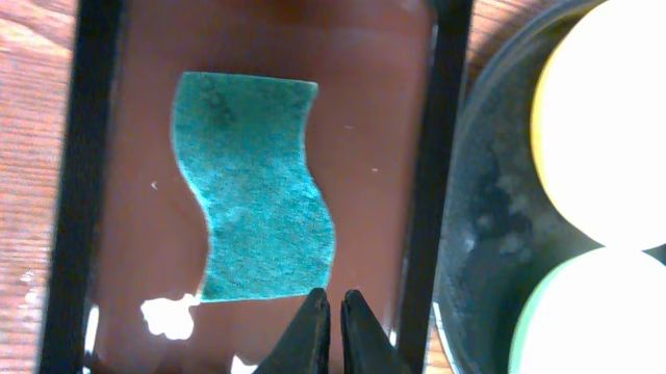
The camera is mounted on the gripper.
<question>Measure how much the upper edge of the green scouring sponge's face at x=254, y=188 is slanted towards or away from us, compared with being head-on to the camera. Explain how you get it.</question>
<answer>Normal (right, down, forward): [0.23, 0.05, -0.97]
Result: 3° towards</answer>
